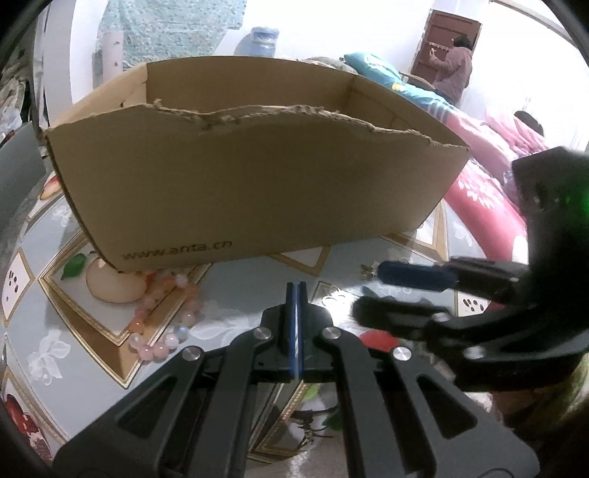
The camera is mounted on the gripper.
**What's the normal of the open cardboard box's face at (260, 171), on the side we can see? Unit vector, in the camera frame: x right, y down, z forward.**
(0.31, 0.79, -0.53)

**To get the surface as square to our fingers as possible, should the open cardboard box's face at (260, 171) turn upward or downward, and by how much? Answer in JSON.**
{"turn": "up", "degrees": 40}

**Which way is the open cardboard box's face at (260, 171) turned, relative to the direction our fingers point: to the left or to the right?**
Right.

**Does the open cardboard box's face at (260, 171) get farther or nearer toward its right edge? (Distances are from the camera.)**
Farther.

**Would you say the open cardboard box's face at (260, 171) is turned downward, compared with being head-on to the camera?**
Yes.

